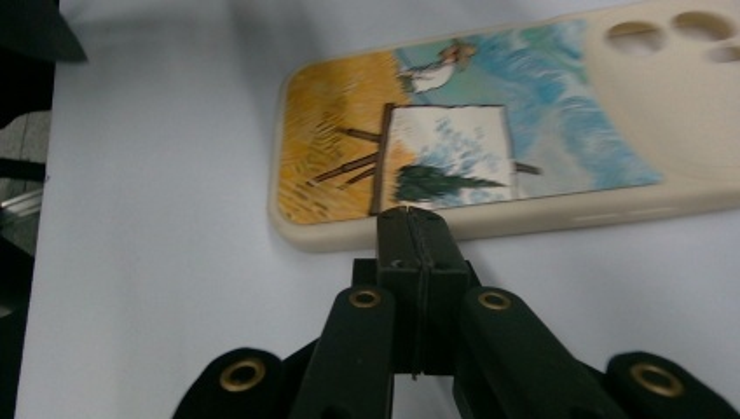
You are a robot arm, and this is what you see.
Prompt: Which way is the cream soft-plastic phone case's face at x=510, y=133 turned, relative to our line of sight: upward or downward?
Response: upward

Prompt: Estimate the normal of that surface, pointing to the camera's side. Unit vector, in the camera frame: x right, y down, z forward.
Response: x=-0.15, y=-0.45, z=-0.88

